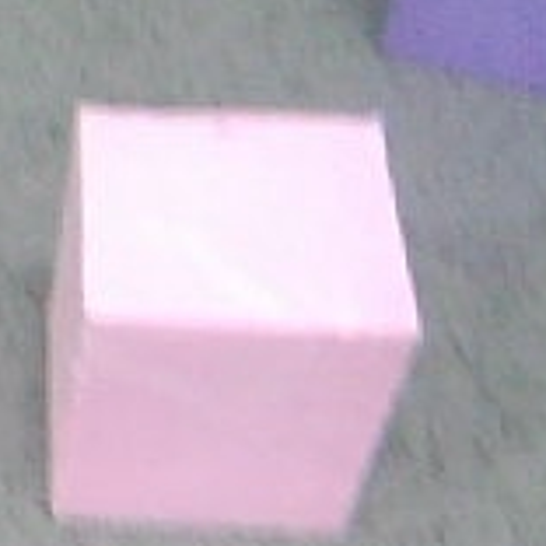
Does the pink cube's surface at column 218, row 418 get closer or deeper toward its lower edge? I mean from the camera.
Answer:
Deeper.
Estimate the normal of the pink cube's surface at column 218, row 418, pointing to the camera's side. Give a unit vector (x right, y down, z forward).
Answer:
[0.08, 0.67, -0.74]
